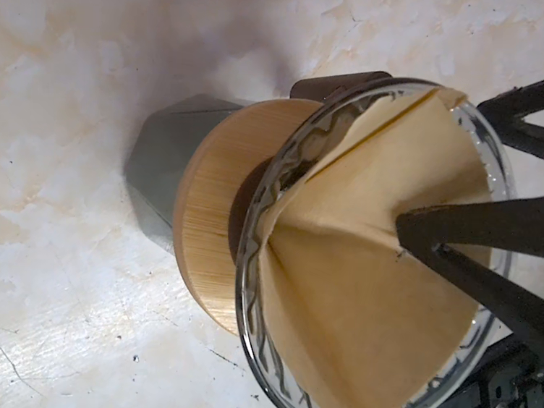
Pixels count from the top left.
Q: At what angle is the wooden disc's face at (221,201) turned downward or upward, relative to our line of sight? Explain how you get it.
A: Normal (right, down, forward): (0.49, 0.12, -0.86)
Result: Down by 7°.
